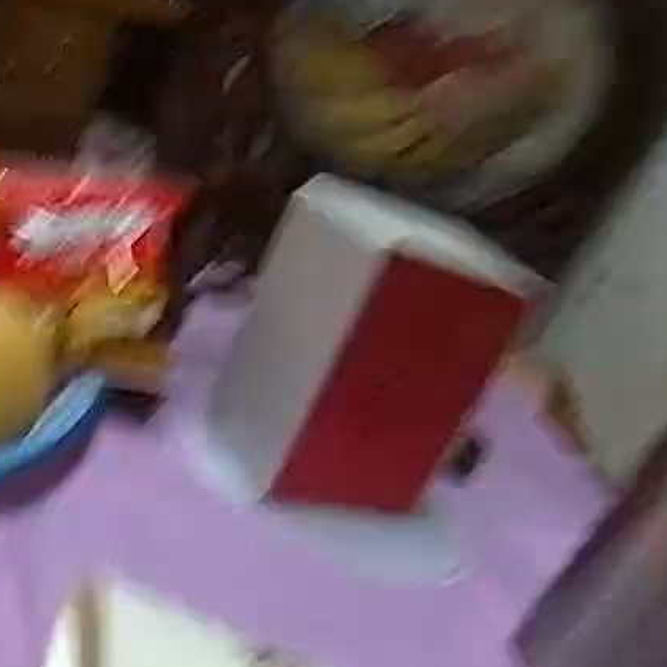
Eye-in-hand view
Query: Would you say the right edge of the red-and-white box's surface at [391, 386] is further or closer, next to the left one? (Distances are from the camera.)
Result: further
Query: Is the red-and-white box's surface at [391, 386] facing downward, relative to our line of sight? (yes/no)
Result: yes
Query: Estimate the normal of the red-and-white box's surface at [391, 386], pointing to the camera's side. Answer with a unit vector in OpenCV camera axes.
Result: (0.43, 0.47, -0.77)
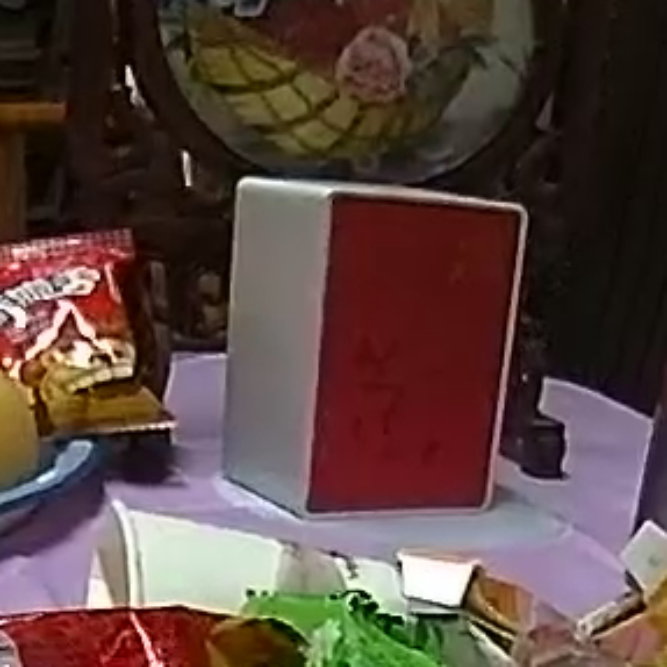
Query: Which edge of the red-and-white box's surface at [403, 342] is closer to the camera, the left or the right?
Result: the left edge
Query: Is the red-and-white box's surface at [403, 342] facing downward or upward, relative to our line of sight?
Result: downward
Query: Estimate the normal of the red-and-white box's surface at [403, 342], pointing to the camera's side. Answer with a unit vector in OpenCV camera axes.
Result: (0.49, 0.17, -0.85)
